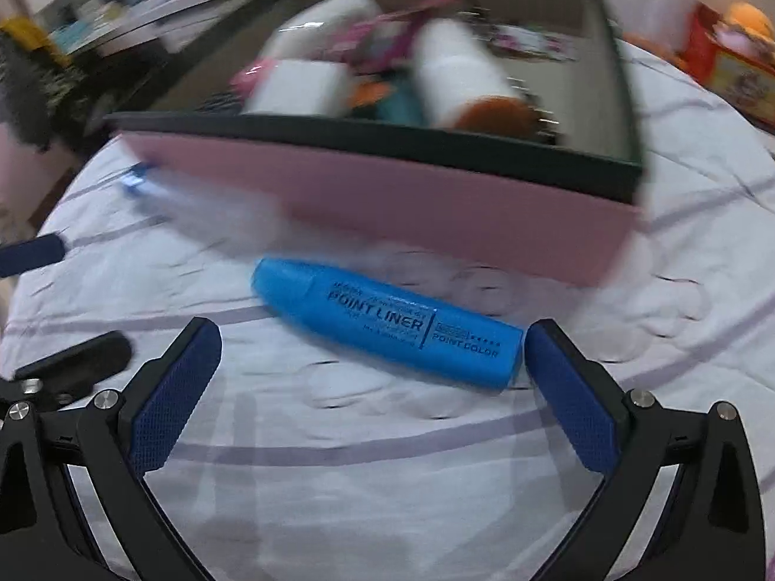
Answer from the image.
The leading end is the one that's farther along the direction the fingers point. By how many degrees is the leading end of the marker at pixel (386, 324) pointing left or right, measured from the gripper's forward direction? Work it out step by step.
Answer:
Ends: left (254, 271); right (521, 366)
Axis, right to left (right, down, forward): x=-0.90, y=-0.30, z=0.31
Fingers: x=-0.05, y=-0.44, z=0.90
Result: left by 63 degrees
